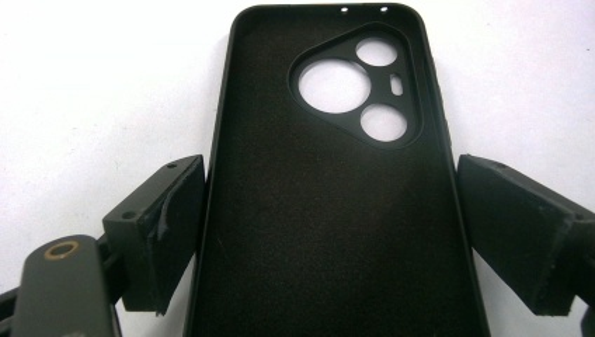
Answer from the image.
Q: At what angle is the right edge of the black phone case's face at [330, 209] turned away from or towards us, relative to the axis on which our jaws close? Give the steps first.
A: Normal (right, down, forward): x=-0.01, y=-0.45, z=-0.89
Line between the fingertips: x=1.00, y=0.00, z=0.00
Result: 0 degrees
